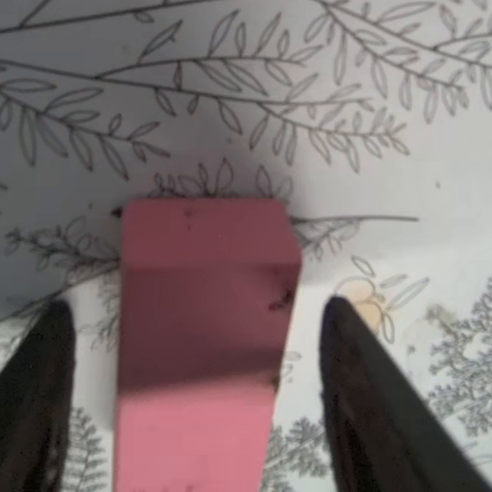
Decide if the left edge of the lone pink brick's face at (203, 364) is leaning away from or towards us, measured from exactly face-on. towards us
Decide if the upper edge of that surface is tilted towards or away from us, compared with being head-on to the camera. towards us
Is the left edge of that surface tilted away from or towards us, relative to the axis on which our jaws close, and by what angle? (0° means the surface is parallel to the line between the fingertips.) 6 degrees towards us
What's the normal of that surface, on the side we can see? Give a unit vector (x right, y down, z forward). [0.20, 0.66, -0.73]
